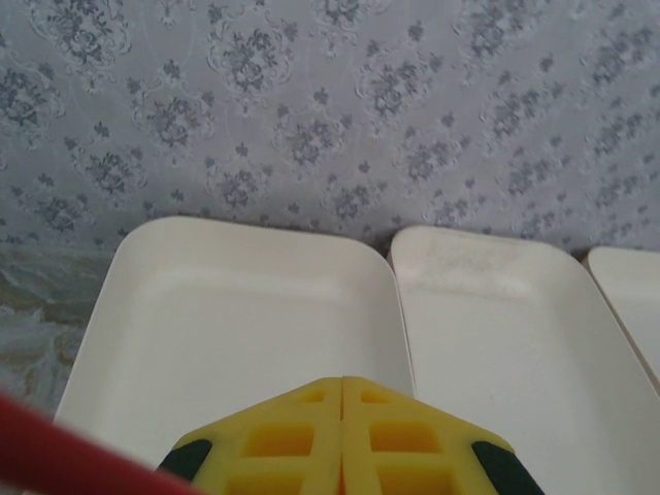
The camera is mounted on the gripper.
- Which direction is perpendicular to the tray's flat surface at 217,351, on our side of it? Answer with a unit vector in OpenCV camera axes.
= [0.23, -0.62, -0.75]
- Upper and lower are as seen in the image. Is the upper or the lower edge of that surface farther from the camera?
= Upper
